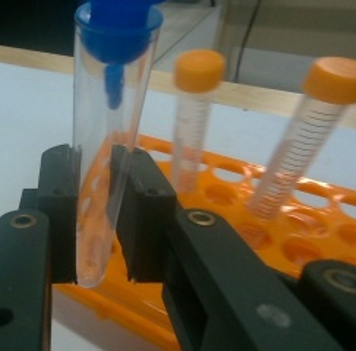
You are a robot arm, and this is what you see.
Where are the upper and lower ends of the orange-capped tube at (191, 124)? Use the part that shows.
(204, 50) and (180, 192)
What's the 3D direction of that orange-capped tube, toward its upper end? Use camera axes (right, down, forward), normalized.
[0.10, -0.67, -0.73]
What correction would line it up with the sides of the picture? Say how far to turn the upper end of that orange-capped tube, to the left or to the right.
Turn it 10 deg left
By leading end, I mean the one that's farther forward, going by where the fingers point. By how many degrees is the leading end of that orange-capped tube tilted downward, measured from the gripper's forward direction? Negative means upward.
60
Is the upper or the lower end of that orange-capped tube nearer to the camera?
Upper
